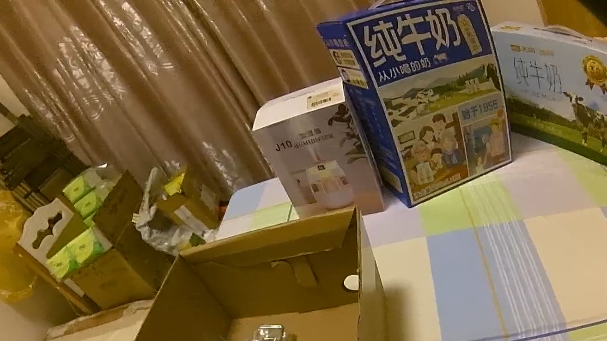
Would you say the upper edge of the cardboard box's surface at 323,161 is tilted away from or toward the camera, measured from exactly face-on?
Toward.
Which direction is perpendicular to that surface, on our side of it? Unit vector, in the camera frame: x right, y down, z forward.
(-0.10, 0.49, -0.87)
